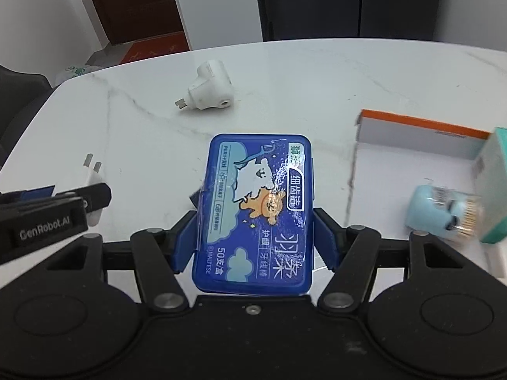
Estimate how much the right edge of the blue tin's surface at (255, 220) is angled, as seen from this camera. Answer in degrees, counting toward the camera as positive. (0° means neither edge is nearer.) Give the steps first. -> Normal (right, down, forward): x=-0.07, y=-0.42, z=-0.91
Result: 4
